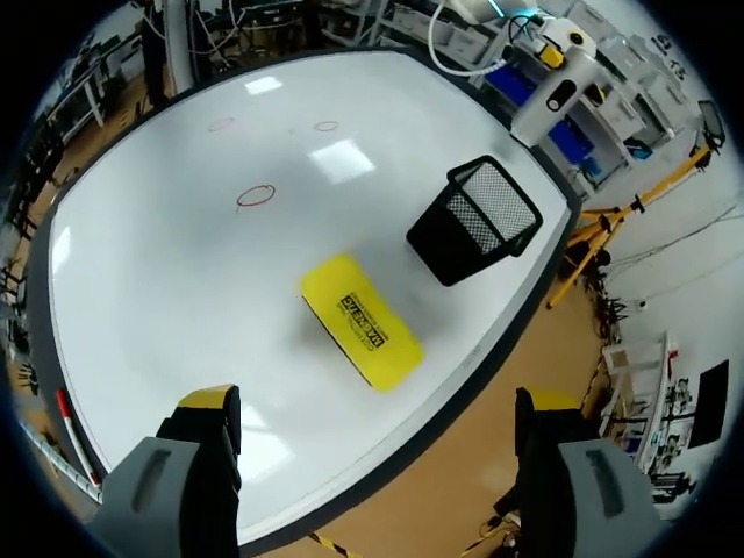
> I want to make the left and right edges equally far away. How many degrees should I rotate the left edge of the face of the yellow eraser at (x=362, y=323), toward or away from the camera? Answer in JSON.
{"turn": "away", "degrees": 10}
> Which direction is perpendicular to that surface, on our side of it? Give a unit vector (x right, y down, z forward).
[0.22, -0.30, -0.93]
